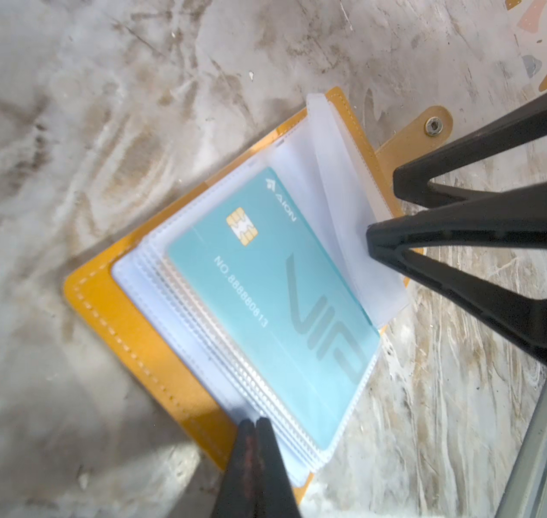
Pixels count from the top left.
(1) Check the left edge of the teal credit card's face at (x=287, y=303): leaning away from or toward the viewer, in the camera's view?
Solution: Toward the viewer
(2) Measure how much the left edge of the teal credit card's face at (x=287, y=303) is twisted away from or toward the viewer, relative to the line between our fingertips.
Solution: 32° toward the viewer
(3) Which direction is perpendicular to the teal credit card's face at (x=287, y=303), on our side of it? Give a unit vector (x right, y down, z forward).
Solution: x=0.59, y=-0.20, z=-0.78
